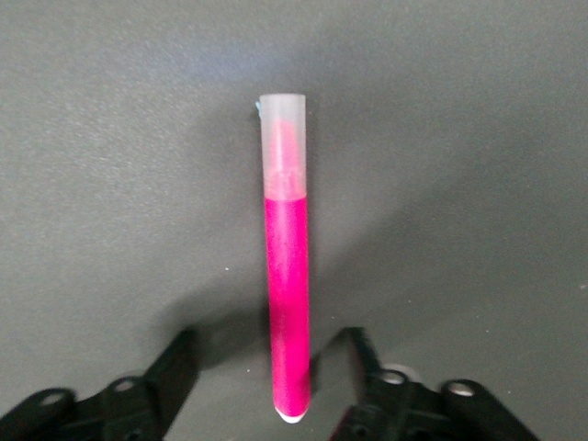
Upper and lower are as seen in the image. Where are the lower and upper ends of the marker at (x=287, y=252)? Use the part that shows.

(x=293, y=422) and (x=281, y=94)

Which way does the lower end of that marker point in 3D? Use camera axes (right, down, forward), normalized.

x=0.03, y=0.98, z=0.19

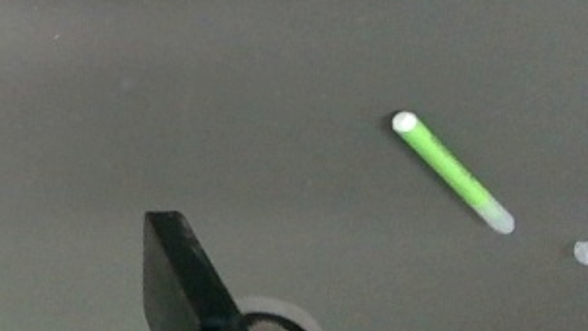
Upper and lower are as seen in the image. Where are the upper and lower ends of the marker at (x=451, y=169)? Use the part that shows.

(x=396, y=113) and (x=511, y=231)

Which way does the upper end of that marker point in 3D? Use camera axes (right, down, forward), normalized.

x=-0.54, y=-0.53, z=-0.65

